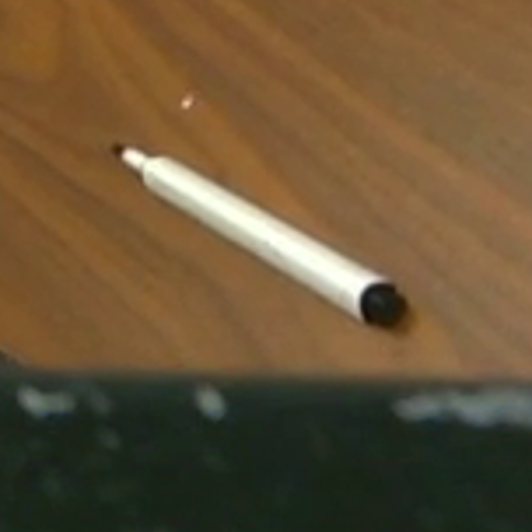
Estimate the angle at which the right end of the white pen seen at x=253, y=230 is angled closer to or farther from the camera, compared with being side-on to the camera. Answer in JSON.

{"direction": "closer", "degrees": 37}

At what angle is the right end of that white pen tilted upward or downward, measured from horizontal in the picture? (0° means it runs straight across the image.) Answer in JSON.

{"direction": "down", "degrees": 31}

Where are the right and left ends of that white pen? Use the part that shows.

x=402, y=319 and x=117, y=148

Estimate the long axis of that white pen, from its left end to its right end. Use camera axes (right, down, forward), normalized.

(0.69, 0.43, -0.58)

